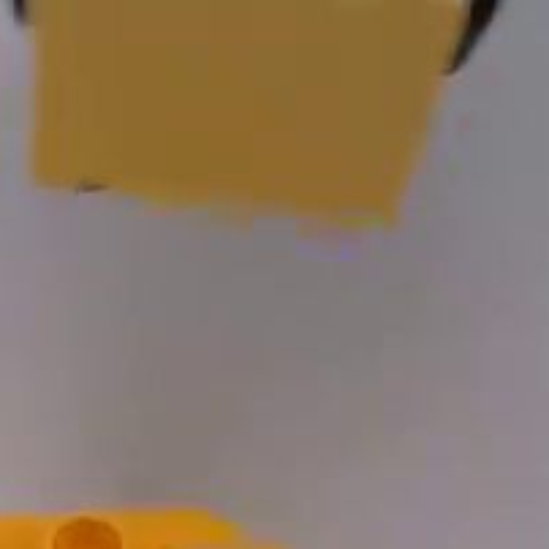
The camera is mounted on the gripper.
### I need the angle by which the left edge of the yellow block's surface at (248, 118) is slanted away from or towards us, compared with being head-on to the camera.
Away from us by 3°

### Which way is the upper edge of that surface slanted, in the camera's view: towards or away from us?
Towards us

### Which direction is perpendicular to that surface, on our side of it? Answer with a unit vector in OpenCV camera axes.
[-0.03, 0.44, -0.90]

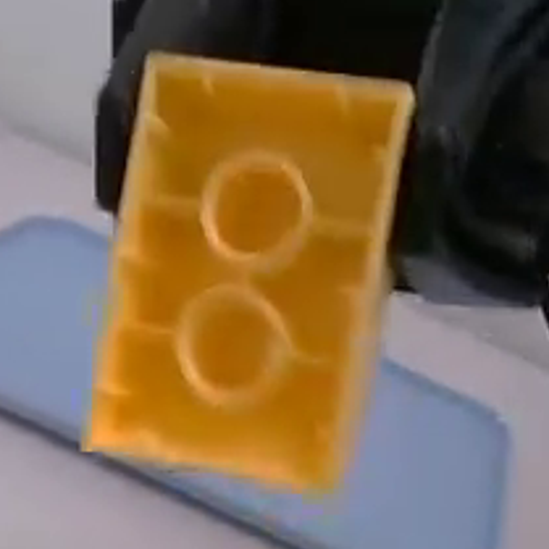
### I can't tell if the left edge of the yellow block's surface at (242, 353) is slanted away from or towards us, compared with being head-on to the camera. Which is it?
Away from us

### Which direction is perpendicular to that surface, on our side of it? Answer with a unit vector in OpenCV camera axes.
[-0.20, -0.06, -0.98]

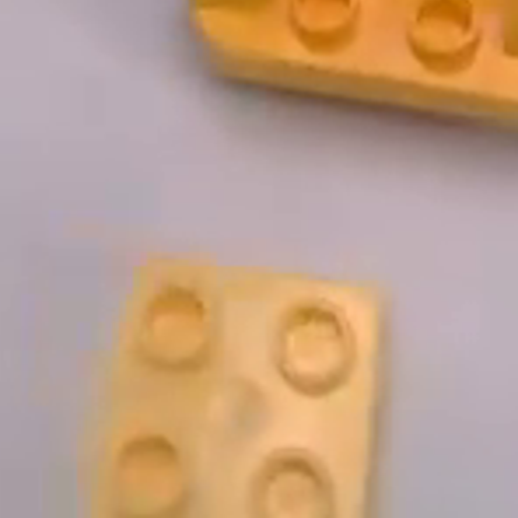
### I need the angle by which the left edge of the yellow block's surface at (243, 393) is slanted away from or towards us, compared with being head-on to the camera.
Away from us by 5°

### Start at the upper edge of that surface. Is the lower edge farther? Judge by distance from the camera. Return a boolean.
False

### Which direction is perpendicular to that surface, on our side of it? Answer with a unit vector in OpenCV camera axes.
[-0.08, -0.32, -0.95]

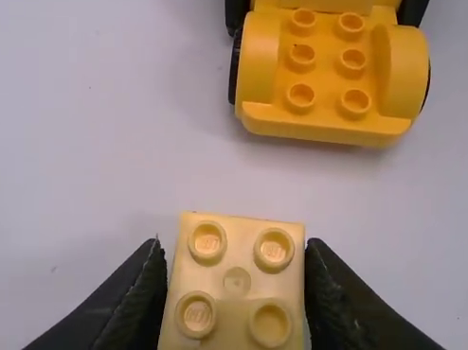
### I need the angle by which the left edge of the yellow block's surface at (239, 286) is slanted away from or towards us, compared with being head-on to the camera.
Towards us by 2°

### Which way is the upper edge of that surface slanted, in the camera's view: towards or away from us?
Away from us

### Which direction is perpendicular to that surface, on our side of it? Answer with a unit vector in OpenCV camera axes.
[0.02, -0.42, -0.91]

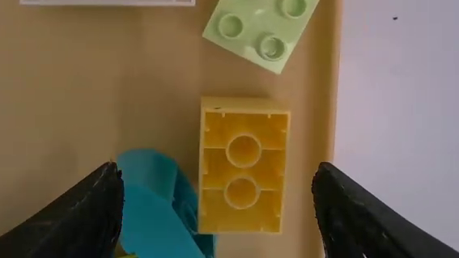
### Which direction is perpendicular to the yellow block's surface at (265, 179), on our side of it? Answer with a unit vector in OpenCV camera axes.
[0.09, 0.27, -0.96]

